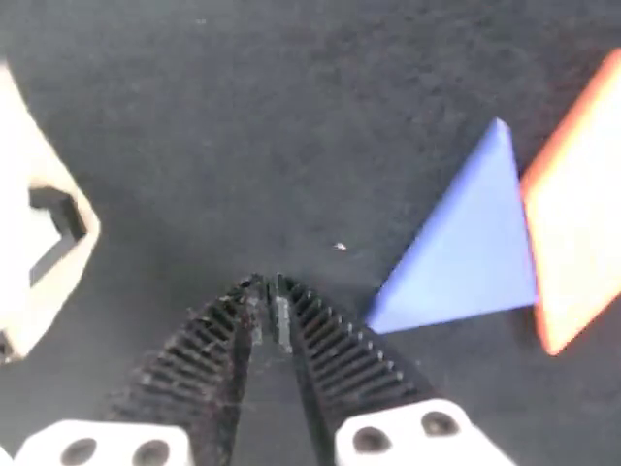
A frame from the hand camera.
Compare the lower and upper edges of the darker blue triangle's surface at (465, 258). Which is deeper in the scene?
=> the lower edge
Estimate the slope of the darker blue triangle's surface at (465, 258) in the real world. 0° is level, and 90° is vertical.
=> 5 degrees
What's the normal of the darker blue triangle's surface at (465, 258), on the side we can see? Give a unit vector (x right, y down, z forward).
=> x=-0.12, y=0.41, z=-0.90
